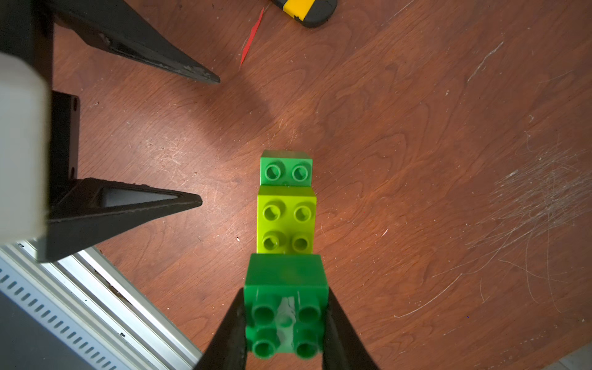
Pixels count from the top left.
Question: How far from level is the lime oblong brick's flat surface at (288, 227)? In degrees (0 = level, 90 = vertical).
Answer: 6°

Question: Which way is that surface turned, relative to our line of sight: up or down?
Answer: down

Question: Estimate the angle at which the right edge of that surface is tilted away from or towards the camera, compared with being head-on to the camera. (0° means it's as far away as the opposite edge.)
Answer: 0°

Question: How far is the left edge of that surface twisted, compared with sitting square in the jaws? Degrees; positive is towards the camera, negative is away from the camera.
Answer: 0

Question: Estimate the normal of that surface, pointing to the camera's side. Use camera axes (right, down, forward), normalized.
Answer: (0.03, 0.19, -0.98)

